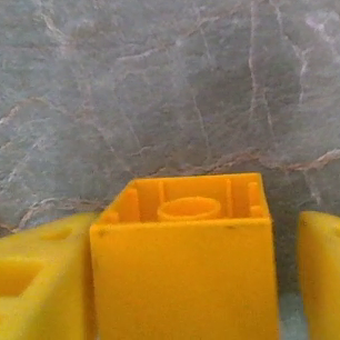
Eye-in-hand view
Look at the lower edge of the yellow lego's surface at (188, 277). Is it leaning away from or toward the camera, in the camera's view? away from the camera
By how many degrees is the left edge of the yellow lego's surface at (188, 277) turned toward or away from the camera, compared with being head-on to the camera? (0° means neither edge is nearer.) away from the camera by 7°
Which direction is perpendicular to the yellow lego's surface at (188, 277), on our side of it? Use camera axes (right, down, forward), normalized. [-0.15, 0.23, -0.96]
